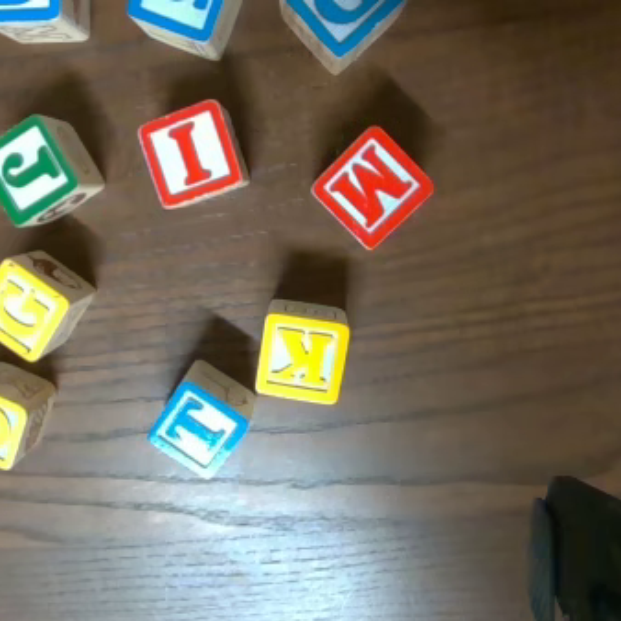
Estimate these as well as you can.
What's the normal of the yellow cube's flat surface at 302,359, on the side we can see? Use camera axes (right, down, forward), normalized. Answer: (-0.01, 0.17, -0.99)
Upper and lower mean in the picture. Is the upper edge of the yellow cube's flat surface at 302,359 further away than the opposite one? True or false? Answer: False.
